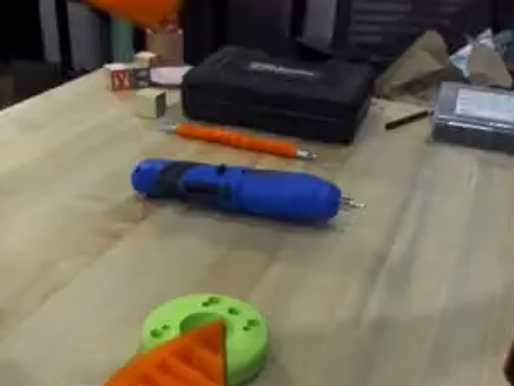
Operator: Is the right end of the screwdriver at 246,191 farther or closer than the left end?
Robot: Closer.
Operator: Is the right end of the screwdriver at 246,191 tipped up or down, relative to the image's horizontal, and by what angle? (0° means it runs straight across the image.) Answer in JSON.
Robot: {"direction": "down", "degrees": 9}
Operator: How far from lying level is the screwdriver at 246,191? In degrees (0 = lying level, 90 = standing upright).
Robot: 1 degree.
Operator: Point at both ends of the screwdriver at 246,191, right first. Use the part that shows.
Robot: 361,209 and 132,173
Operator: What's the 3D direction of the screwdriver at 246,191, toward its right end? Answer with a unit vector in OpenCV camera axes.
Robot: x=0.97, y=0.15, z=-0.21
